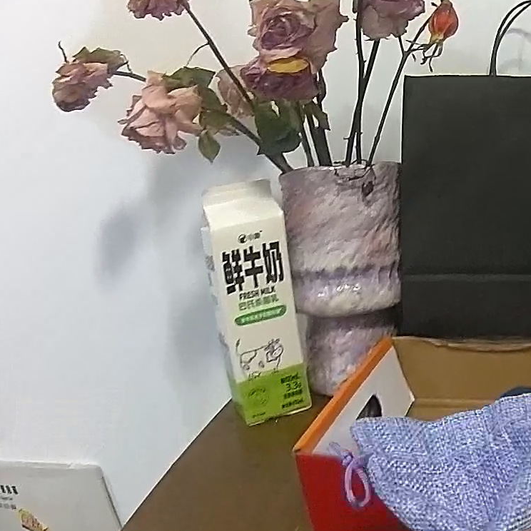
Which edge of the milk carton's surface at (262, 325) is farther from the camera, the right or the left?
right
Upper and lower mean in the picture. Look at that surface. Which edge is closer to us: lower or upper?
upper
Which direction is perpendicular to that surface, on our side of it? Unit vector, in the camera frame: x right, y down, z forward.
(0.23, 0.08, -0.97)
